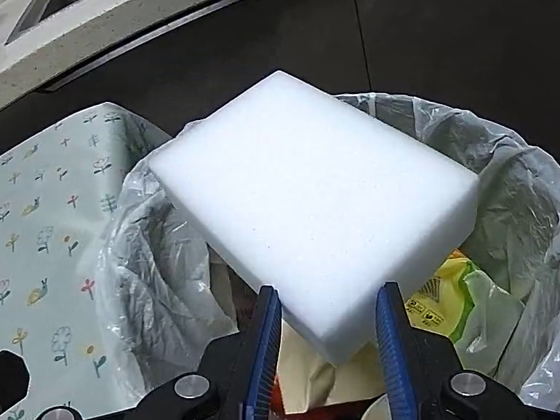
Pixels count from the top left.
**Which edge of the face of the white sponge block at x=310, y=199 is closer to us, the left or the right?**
Right

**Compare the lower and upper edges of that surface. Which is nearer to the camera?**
Lower

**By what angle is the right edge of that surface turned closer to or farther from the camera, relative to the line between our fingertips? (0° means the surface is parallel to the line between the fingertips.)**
9° closer

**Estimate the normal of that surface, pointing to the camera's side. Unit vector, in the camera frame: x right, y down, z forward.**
x=-0.24, y=-0.57, z=-0.78

